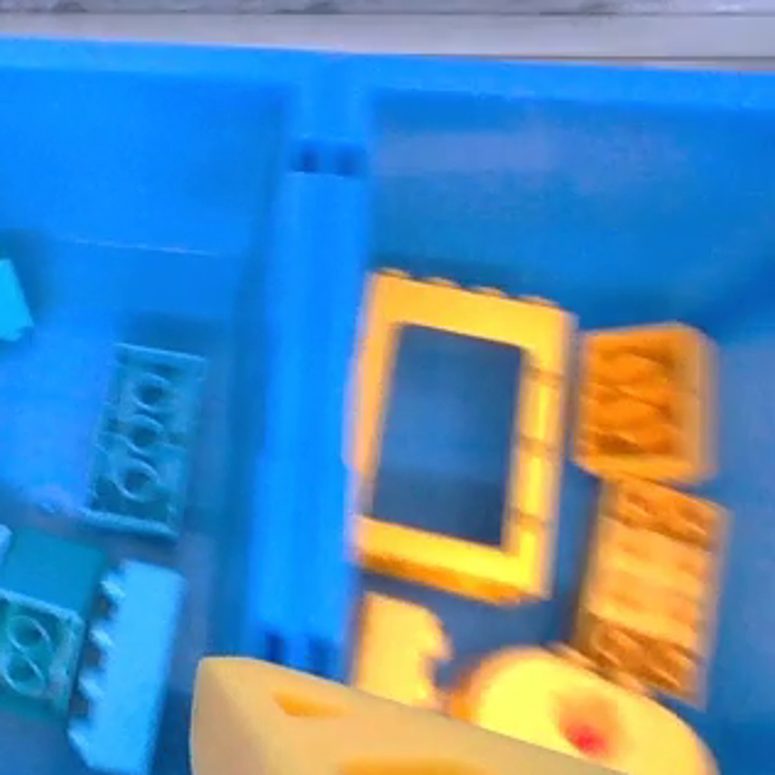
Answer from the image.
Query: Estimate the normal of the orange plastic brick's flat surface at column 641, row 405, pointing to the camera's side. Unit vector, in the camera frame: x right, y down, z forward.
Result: x=-0.22, y=-0.30, z=-0.93
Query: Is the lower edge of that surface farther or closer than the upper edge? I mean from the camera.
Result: Closer
